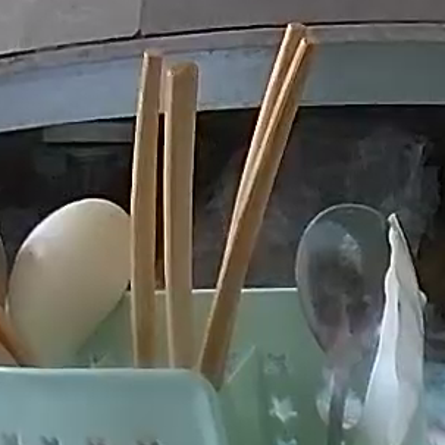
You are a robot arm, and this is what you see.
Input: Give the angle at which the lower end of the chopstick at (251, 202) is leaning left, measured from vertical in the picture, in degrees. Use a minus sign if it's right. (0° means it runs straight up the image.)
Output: 16
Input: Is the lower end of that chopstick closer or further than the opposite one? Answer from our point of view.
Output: further
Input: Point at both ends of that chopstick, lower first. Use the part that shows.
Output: (207, 382) and (307, 25)
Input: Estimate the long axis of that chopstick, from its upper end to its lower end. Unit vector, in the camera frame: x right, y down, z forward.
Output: [-0.20, 0.86, 0.47]
